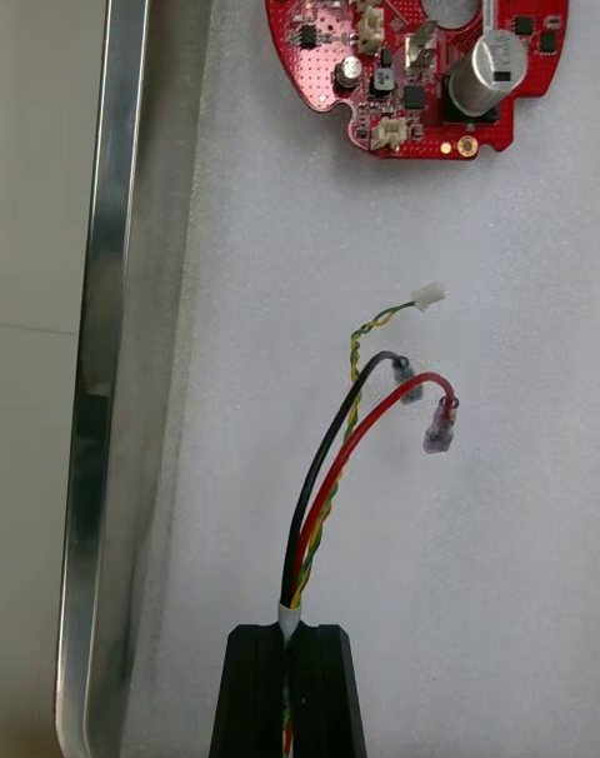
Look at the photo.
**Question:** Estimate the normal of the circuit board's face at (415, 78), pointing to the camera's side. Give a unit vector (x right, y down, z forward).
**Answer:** x=0.17, y=0.09, z=-0.98

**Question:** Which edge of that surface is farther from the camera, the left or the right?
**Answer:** the right edge

